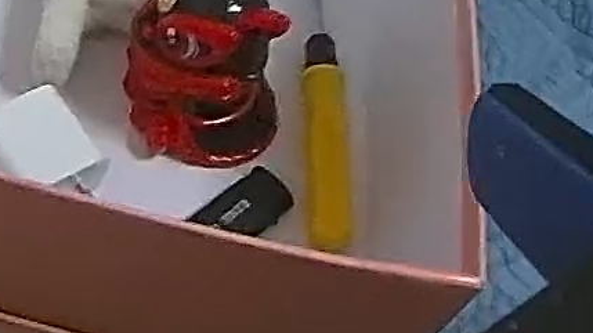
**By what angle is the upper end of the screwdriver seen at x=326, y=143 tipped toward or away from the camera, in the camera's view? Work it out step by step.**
Ends: upper x=320, y=32; lower x=331, y=254
Axis, lower to upper (right, down, forward): [-0.03, -0.85, 0.53]
Result: 33° away from the camera

